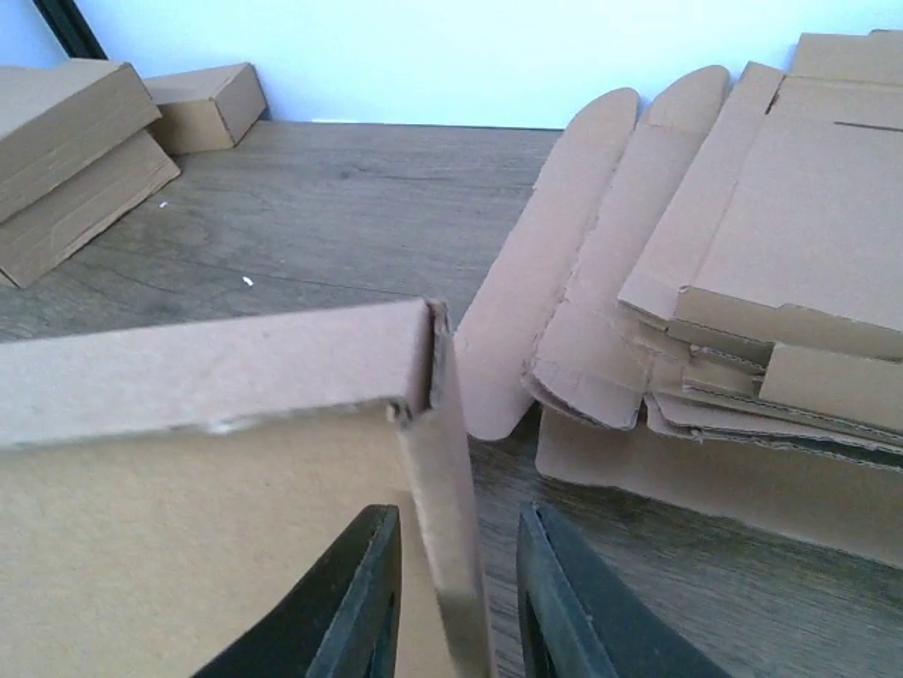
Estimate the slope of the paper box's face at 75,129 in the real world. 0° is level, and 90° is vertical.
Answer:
89 degrees.
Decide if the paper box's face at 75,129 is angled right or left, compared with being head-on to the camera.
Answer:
Right.
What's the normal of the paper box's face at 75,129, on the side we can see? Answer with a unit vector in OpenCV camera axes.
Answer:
[0.88, 0.22, -0.42]
